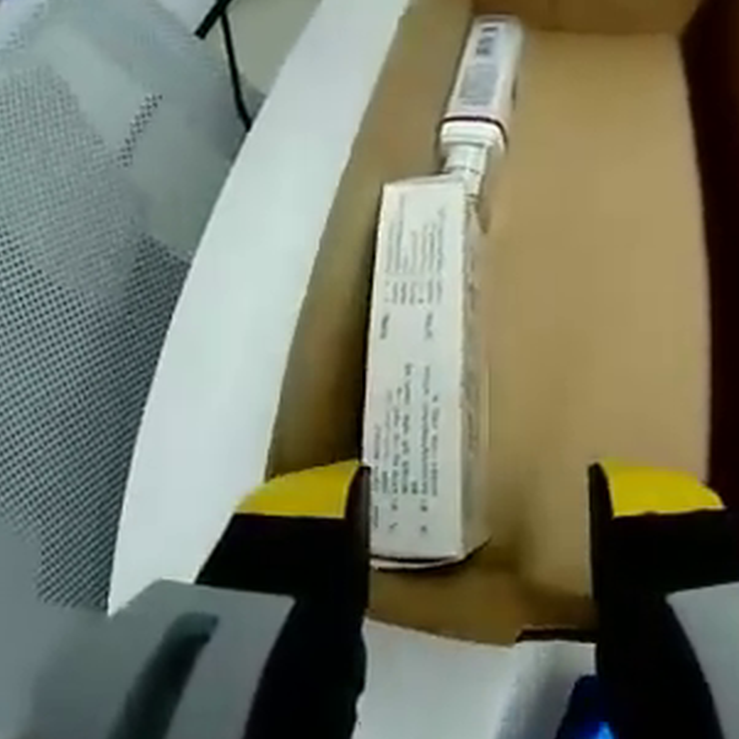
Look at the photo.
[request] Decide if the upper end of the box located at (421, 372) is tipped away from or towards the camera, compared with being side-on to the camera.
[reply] away
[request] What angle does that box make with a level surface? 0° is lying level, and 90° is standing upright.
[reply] 3°
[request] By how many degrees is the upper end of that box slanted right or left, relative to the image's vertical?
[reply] 3° right
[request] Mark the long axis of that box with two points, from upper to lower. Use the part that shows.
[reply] (433, 176) and (413, 567)
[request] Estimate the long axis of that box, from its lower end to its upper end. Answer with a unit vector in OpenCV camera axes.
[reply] [0.09, -0.95, 0.29]
